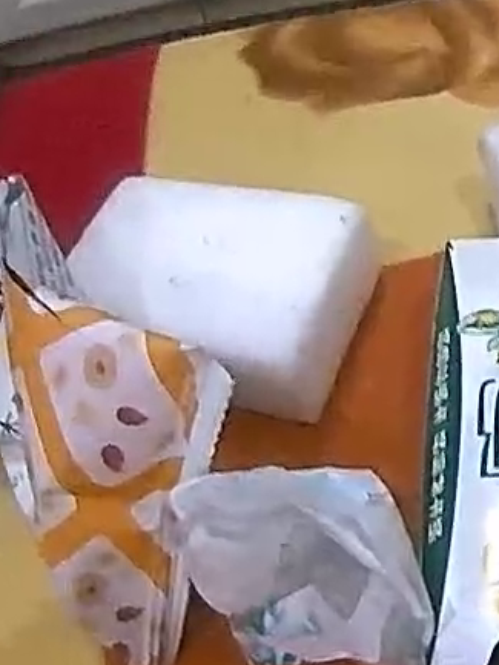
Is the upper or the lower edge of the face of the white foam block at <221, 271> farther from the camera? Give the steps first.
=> Normal (right, down, forward): (-0.28, -0.61, -0.74)
Result: Upper
